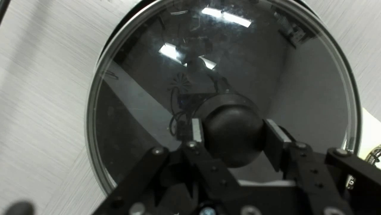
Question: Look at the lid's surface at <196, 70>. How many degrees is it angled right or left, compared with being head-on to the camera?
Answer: right by 2°

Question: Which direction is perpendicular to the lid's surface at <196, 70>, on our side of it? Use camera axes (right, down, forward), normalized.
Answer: (0.01, 0.13, -0.99)

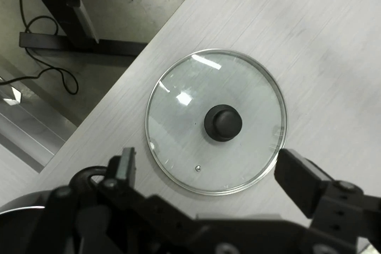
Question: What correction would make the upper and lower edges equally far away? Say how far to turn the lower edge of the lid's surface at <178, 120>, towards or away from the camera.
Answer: 0°

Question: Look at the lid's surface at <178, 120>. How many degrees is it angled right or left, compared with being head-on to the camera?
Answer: right by 10°

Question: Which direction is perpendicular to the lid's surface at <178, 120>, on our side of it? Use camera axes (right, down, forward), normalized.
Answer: (0.21, 0.03, -0.98)

